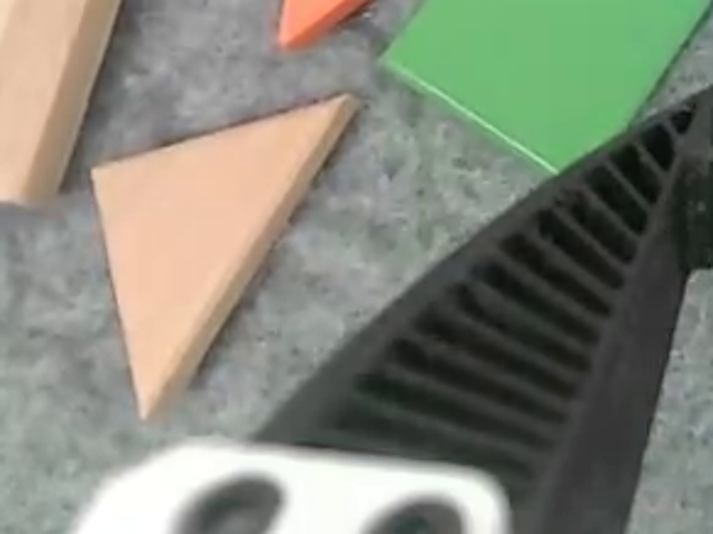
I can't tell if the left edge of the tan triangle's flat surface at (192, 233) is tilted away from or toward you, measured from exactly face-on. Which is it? away from me
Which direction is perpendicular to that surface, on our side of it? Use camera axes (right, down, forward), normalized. [-0.23, 0.02, -0.97]
